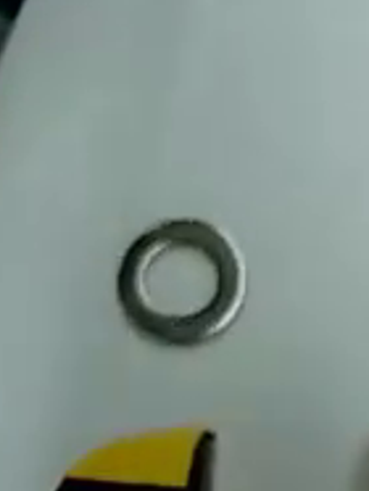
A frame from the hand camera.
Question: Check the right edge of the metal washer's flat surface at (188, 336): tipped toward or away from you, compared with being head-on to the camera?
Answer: Toward.

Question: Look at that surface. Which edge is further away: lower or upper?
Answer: Upper.

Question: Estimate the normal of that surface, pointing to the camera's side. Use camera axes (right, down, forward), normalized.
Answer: x=-0.20, y=-0.40, z=-0.89

